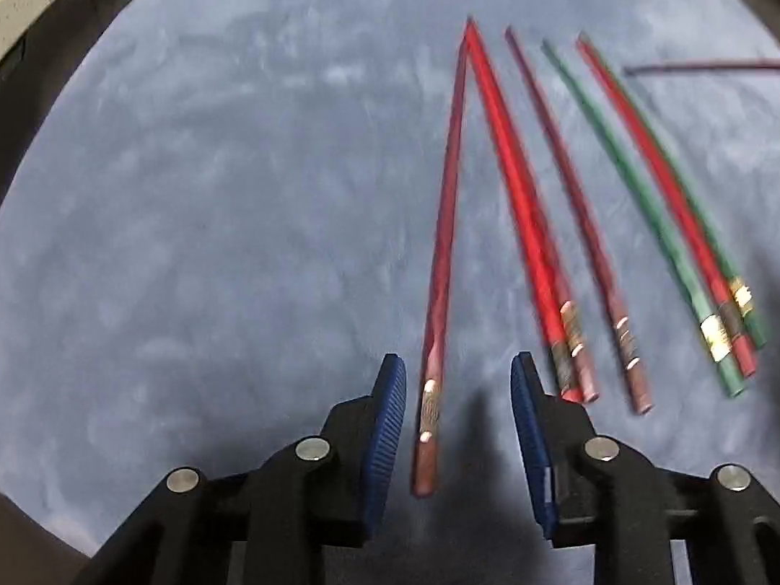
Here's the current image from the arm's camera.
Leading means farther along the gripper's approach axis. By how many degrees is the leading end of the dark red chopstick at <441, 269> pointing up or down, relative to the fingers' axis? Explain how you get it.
Ends: upper <464, 39>; lower <421, 498>
Axis, lower to upper (right, down, forward): x=0.13, y=-0.91, z=0.39
Fingers: x=0.13, y=-0.36, z=0.92
Result: 45 degrees up
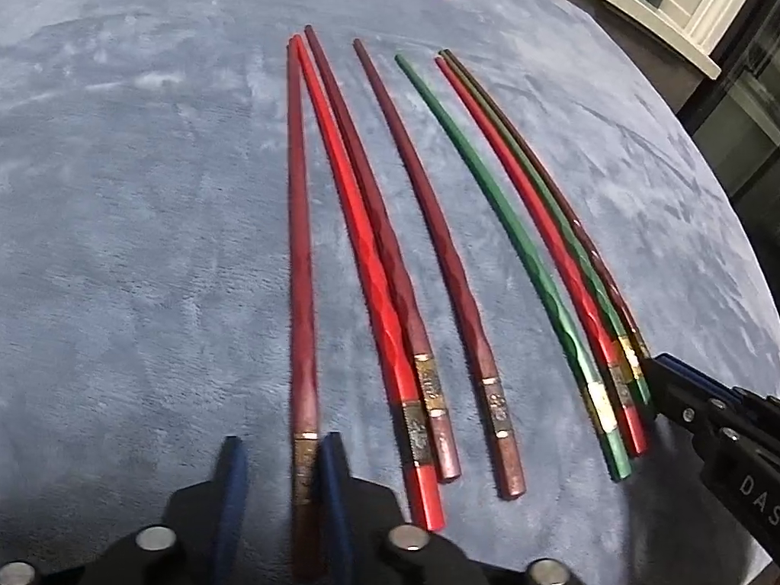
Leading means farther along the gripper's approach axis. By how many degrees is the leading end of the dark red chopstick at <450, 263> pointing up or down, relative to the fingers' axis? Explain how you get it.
Ends: upper <354, 40>; lower <515, 498>
Axis, lower to upper (right, down, forward): x=-0.23, y=-0.87, z=0.44
Fingers: x=-0.23, y=-0.19, z=0.95
Result: 49 degrees up
